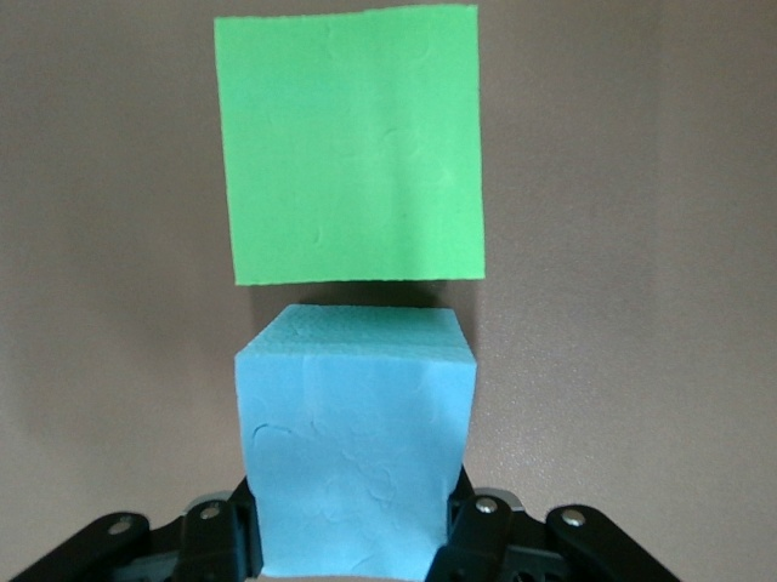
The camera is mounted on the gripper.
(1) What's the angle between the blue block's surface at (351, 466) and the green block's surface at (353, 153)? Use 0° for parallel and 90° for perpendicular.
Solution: 3°
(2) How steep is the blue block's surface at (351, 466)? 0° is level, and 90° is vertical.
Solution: 4°
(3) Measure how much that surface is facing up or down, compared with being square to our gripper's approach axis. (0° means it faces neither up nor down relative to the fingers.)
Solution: 4° down
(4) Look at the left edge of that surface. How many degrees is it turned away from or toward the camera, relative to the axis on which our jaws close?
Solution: 1° away
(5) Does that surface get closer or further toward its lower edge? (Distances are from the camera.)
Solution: Further
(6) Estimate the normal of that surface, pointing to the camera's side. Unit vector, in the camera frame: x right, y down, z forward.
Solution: [-0.02, 0.19, -0.98]
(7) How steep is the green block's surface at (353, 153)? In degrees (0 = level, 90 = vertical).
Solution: 1°
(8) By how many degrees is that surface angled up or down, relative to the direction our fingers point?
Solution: 2° down
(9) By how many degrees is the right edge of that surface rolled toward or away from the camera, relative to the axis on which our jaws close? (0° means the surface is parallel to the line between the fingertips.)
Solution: 1° toward
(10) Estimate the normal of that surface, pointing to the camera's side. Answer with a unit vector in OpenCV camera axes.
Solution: [-0.02, 0.14, -0.99]
